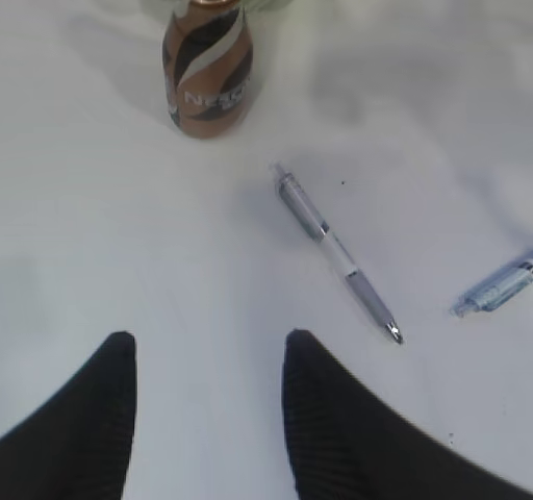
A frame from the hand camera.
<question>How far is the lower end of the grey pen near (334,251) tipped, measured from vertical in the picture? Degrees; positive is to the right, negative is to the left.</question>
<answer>36</answer>
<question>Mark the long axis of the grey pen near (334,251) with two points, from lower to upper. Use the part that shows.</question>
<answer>(402,343) and (273,166)</answer>
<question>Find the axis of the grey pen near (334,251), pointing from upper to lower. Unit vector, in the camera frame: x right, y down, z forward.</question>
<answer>(0.56, 0.82, -0.11)</answer>
